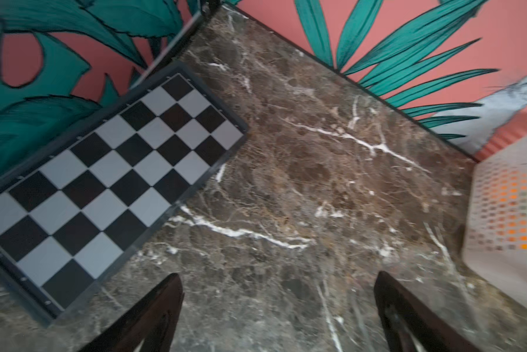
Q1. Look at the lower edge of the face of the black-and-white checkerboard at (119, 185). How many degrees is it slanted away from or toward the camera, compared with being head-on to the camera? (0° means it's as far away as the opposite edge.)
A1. 14° toward

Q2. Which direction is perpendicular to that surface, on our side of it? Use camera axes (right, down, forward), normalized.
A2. [0.19, -0.26, -0.95]

